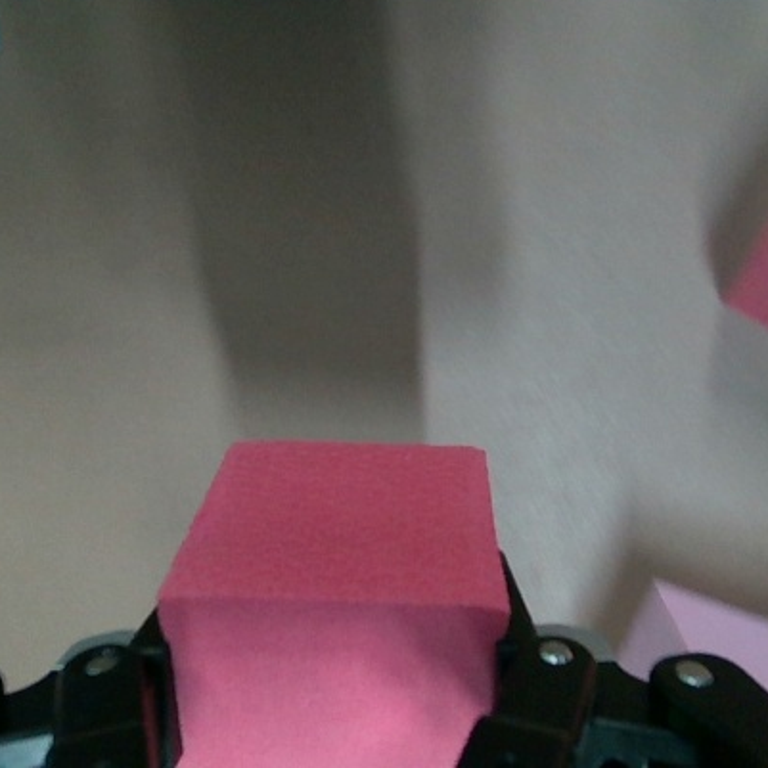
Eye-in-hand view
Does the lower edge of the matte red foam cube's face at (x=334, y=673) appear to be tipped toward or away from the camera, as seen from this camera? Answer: away
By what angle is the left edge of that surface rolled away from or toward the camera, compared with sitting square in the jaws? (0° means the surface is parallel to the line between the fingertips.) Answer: away by 2°
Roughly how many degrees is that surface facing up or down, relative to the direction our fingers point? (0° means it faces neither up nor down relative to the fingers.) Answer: down by 4°
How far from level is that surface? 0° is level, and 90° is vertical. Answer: 2°
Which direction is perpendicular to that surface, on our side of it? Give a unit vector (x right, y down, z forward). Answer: (-0.03, 0.28, -0.96)
